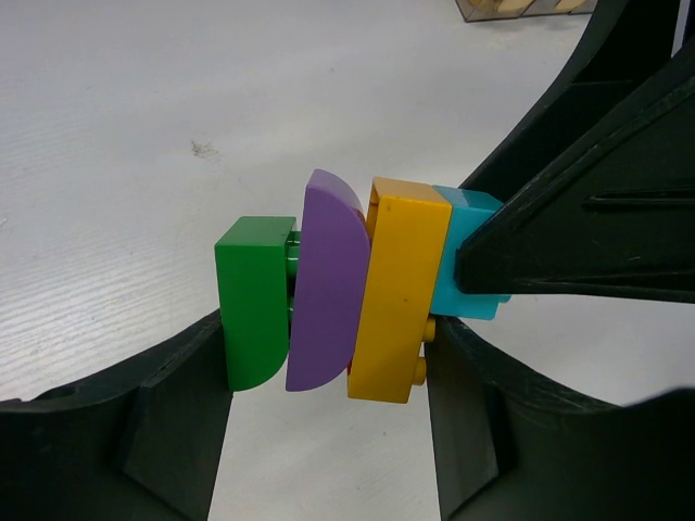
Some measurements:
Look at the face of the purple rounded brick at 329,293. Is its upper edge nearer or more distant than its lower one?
Nearer.
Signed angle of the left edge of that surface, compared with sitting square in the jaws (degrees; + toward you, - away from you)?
-1
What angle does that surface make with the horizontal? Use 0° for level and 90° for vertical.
41 deg.
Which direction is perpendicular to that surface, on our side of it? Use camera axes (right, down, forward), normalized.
[0.00, 0.35, -0.94]
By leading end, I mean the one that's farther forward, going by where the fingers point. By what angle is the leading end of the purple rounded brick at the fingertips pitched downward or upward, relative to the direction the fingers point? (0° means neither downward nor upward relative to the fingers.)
60 deg upward.
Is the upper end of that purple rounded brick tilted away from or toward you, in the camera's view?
Toward me.
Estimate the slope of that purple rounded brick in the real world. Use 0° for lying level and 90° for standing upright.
37 deg.
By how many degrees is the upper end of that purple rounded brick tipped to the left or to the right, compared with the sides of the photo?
6 deg to the right.
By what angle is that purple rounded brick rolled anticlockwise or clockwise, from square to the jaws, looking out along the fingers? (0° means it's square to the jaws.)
7 deg clockwise.
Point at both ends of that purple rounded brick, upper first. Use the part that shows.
340,172 and 318,392
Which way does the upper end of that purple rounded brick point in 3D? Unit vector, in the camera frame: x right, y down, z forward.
[0.11, -0.94, -0.34]
